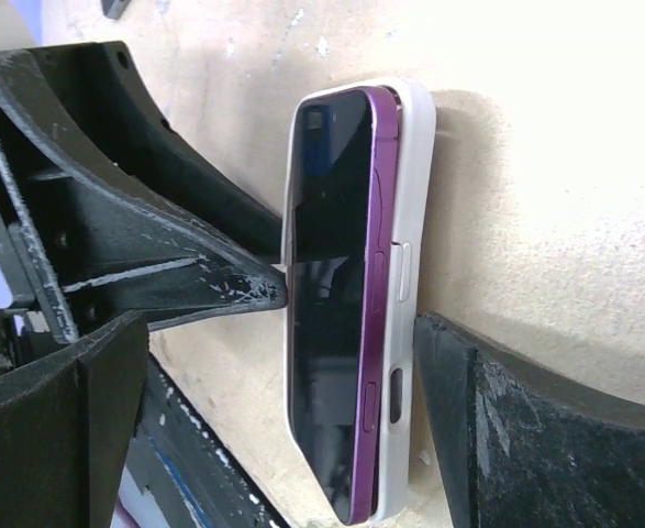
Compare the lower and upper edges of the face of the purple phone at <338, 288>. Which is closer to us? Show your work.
Normal (right, down, forward): [-0.79, 0.09, -0.61]
Result: the upper edge
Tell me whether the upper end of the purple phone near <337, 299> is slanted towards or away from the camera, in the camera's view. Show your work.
Ends: upper <344, 86>; lower <329, 522>
Axis, lower to upper (right, down, forward): [0.03, -0.98, -0.18]
Result: towards the camera
